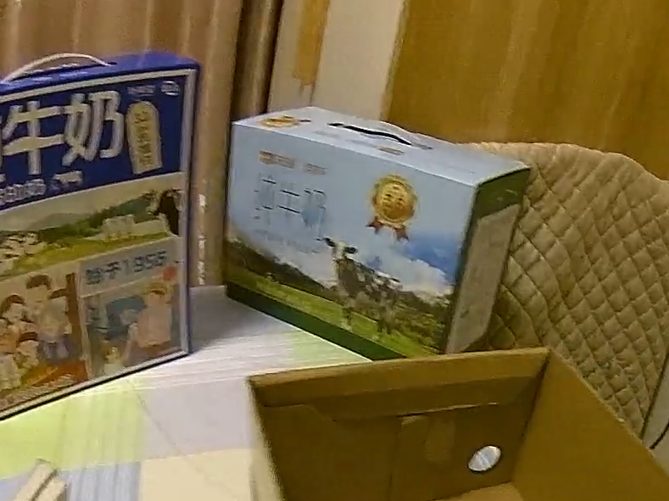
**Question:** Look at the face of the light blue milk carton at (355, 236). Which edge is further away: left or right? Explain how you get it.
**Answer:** Normal (right, down, forward): x=-0.59, y=0.24, z=-0.77
Result: left

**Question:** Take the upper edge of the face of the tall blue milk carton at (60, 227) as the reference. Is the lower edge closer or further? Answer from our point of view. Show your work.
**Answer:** Normal (right, down, forward): x=0.54, y=0.38, z=-0.75
Result: further

